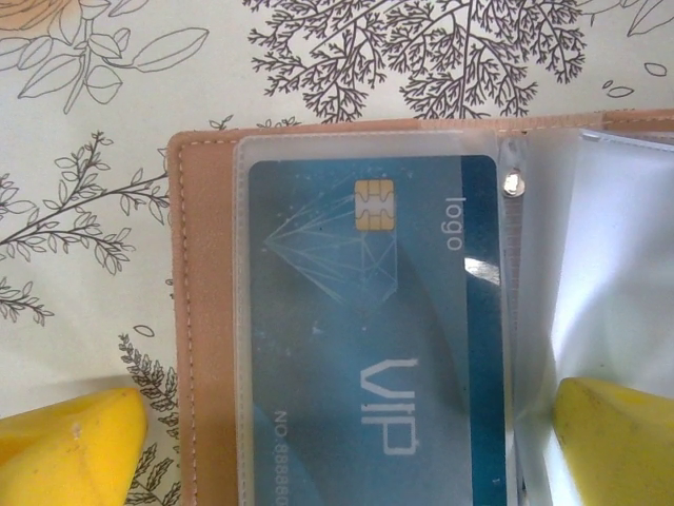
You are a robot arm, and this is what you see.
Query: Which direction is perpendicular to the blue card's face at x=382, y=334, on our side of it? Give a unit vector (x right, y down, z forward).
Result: (-0.05, -0.04, -1.00)
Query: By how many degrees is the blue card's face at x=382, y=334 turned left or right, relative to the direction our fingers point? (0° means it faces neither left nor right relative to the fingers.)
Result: Left by 2 deg.
